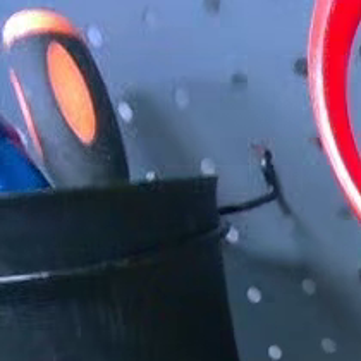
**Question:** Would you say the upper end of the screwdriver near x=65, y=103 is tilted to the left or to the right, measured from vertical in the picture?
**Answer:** Left

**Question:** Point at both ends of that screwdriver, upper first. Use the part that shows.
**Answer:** x=34, y=9 and x=91, y=187

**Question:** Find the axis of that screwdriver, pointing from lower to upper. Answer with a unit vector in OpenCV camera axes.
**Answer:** [-0.18, -0.98, 0.03]

